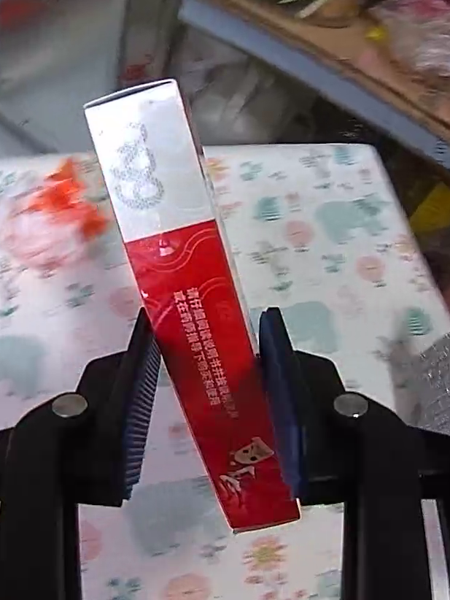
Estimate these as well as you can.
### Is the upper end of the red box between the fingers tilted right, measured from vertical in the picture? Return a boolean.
False

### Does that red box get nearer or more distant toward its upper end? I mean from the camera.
Nearer

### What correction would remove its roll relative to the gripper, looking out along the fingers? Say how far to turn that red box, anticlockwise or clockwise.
Turn it clockwise by 15 deg

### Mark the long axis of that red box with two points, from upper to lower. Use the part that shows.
134,86 and 263,530

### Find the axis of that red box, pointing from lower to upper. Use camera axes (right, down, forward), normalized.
x=-0.24, y=-0.91, z=-0.34

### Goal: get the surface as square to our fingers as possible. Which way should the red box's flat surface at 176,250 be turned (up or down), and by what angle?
Turn it down by 6 deg

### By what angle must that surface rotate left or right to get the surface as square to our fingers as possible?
Turn it right by 4 deg

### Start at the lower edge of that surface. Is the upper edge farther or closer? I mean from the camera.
Closer

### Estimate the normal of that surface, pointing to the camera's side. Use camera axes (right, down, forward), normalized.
x=-0.03, y=0.35, z=-0.94

